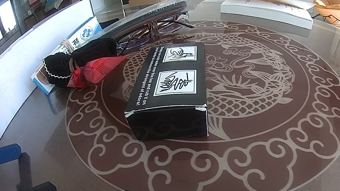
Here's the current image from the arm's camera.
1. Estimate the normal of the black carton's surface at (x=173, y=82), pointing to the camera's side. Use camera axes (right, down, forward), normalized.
(-0.18, -0.76, -0.63)
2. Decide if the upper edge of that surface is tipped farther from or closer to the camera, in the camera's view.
farther
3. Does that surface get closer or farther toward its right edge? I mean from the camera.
closer
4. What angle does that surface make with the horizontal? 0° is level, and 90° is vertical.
0 degrees
